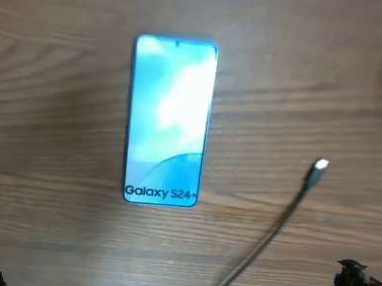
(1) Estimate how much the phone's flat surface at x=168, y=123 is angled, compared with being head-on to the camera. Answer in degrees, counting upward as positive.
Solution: -4
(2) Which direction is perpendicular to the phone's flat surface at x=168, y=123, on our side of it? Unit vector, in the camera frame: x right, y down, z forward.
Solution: (0.16, 0.14, -0.98)
